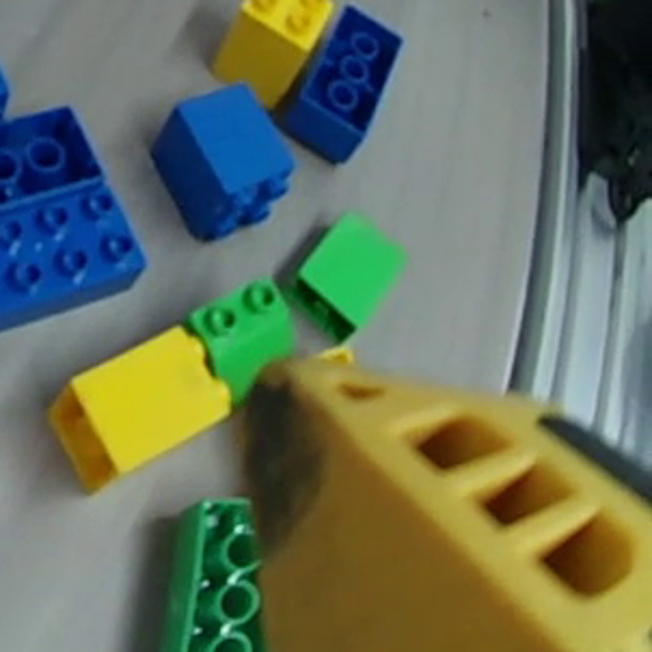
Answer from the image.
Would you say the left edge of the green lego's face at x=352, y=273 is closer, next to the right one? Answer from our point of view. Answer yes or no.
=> Yes
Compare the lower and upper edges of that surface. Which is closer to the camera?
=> Lower
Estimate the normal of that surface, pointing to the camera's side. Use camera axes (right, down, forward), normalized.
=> [0.46, -0.39, -0.80]
